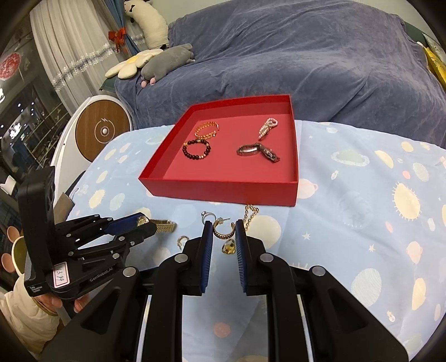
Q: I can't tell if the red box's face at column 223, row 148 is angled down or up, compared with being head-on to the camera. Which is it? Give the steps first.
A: Normal (right, down, forward): [-0.27, -0.61, -0.74]
Result: up
